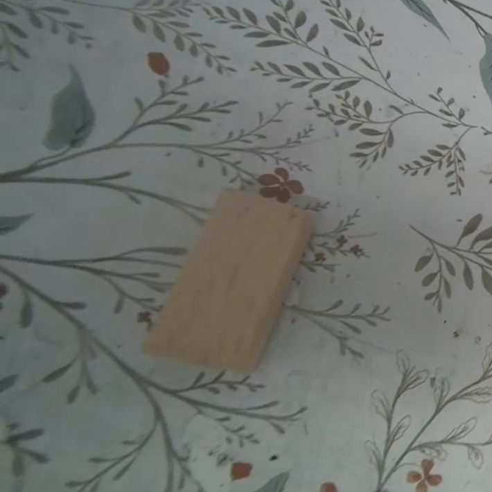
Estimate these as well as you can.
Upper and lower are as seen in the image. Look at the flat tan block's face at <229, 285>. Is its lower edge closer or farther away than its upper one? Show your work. Normal (right, down, forward): [-0.23, -0.29, -0.93]
Result: closer
